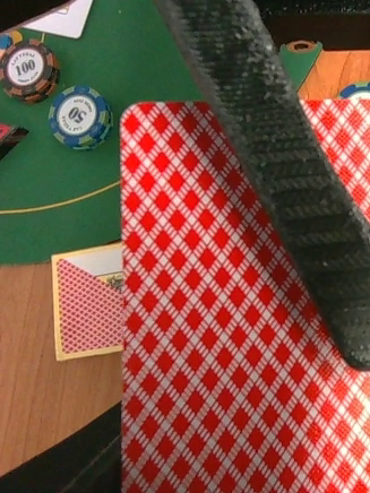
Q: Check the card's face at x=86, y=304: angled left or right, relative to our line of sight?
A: left
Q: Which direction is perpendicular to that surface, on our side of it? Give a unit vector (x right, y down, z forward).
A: [-0.45, -0.08, -0.89]
